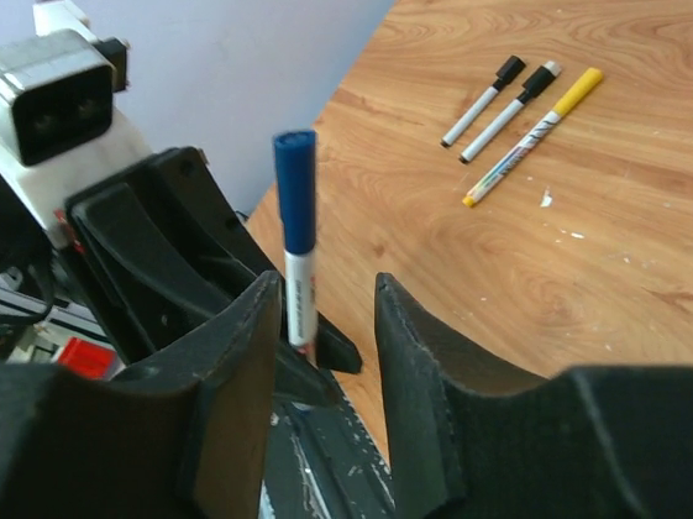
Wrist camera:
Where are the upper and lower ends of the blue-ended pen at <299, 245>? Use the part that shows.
<295, 130> and <303, 362>

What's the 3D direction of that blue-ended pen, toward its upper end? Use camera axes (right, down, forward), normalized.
[0.04, -0.71, -0.71]

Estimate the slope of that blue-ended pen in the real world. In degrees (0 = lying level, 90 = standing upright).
41°

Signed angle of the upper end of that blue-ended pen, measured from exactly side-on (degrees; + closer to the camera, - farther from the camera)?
46

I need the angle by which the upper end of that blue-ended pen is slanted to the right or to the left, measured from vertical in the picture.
2° left

